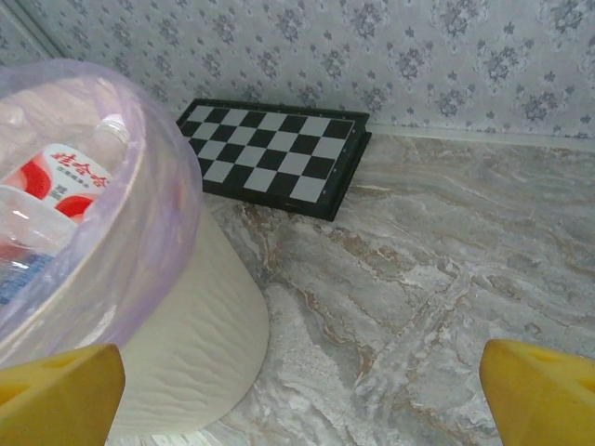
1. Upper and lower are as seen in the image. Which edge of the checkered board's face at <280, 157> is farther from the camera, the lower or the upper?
upper
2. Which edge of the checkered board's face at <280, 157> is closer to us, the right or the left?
right
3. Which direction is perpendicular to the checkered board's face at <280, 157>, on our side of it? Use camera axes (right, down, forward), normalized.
x=-0.25, y=-0.54, z=-0.80
